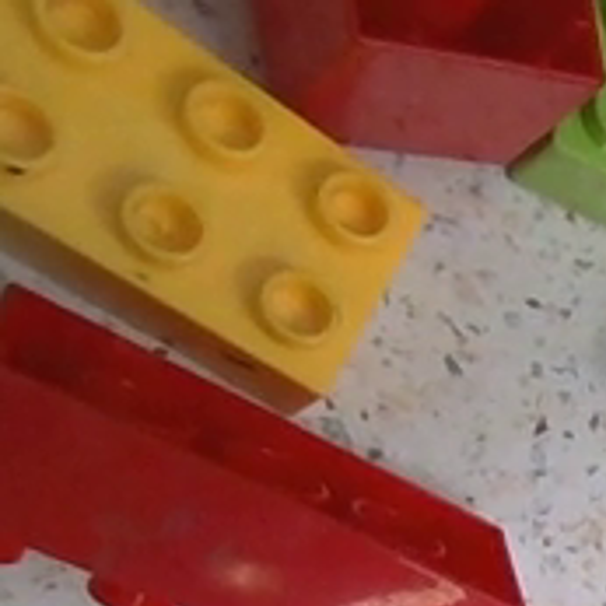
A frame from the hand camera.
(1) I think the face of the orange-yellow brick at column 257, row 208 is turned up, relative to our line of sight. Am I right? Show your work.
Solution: Normal (right, down, forward): [0.23, -0.21, -0.95]
Result: Yes
